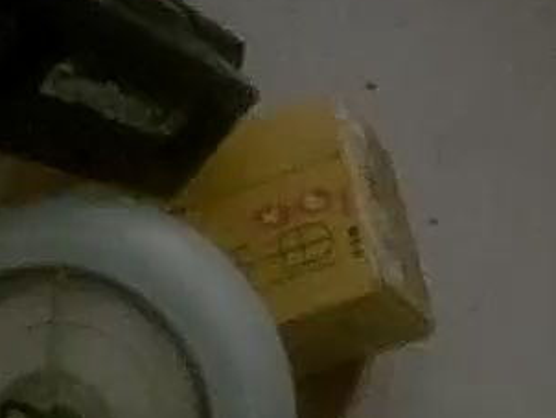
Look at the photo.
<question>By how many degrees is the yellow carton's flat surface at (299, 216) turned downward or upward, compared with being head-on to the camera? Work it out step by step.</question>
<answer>Normal (right, down, forward): [-0.27, -0.35, -0.90]
Result: 21 degrees upward.</answer>
